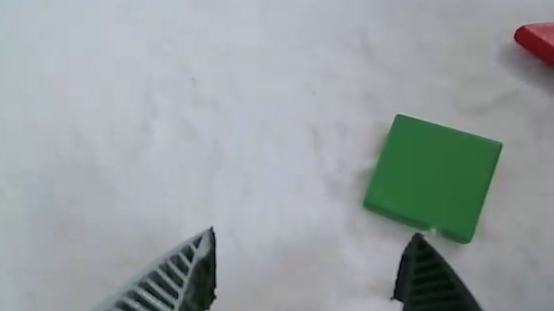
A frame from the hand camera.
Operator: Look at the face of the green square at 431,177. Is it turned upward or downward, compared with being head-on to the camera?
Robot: up
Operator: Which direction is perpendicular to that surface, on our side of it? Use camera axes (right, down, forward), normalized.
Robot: [-0.23, -0.33, -0.92]
